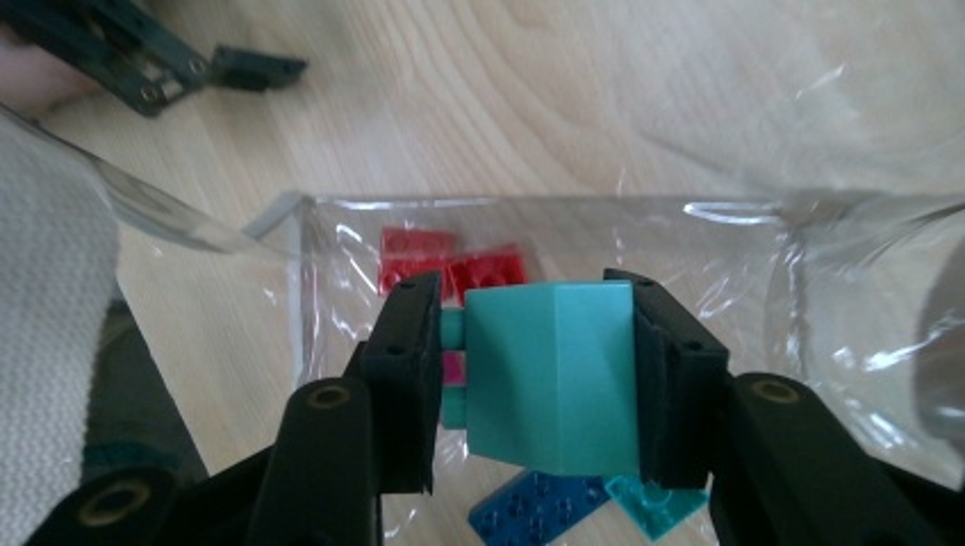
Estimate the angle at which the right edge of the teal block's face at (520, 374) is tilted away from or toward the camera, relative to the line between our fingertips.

37° toward the camera

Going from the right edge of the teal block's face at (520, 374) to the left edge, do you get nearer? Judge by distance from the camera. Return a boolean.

false

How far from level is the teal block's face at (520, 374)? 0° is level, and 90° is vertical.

30°

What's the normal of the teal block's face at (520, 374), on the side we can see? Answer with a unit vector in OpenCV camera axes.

x=-0.60, y=-0.05, z=-0.80

